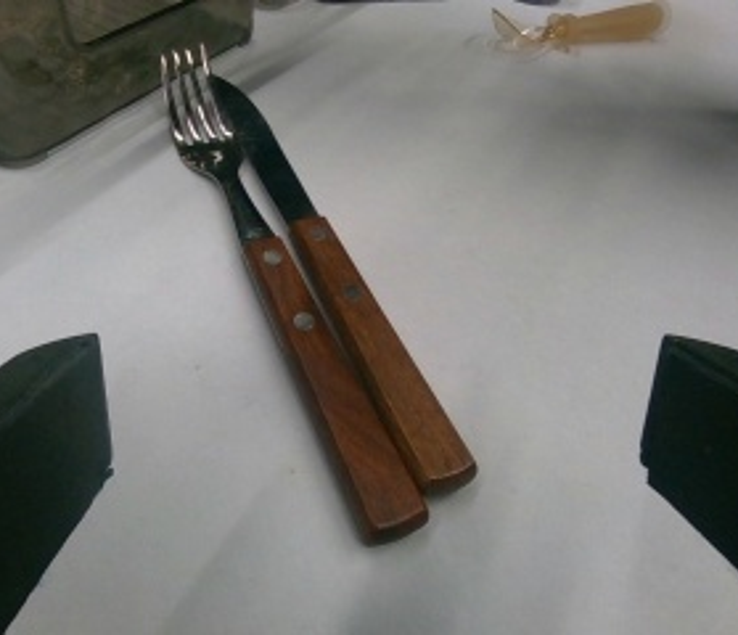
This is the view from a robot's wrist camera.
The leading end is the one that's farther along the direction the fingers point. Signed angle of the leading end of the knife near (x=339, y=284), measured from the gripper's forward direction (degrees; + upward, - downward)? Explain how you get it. Ends: upper (x=220, y=73); lower (x=454, y=489)
Axis, lower to upper (right, down, forward): (-0.41, -0.71, 0.58)
Fingers: (-0.08, -0.30, 0.95)
Result: 32
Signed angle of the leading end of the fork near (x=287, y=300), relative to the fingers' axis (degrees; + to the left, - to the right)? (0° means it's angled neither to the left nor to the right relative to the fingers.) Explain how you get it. Ends: upper (x=165, y=54); lower (x=405, y=534)
Axis, lower to upper (right, down, forward): (-0.43, -0.70, 0.57)
Fingers: (-0.08, -0.30, 0.95)
Result: 26
